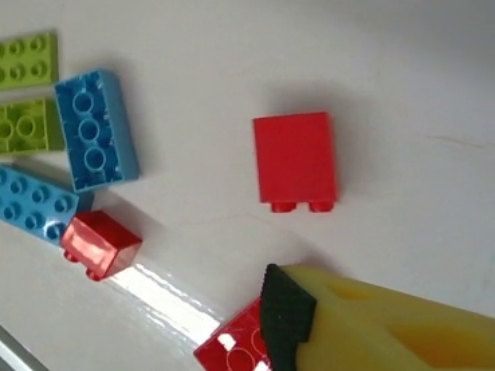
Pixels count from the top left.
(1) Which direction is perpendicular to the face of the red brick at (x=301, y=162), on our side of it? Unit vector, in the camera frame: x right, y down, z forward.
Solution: [-0.20, 0.03, -0.98]
